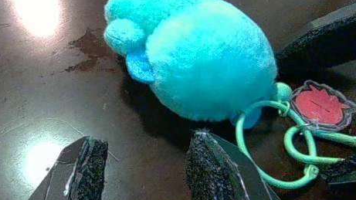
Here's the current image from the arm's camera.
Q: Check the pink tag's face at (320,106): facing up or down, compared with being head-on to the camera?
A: up
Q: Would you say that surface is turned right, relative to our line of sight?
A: yes
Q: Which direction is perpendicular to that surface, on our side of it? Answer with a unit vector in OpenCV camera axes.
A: (0.14, -0.60, -0.79)
